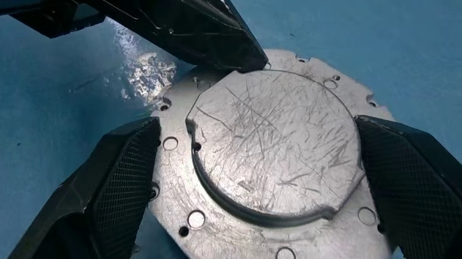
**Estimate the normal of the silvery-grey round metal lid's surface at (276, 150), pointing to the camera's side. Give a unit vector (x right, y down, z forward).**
[-0.01, -0.50, -0.87]

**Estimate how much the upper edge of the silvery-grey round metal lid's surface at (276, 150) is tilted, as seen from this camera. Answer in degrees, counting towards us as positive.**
-26

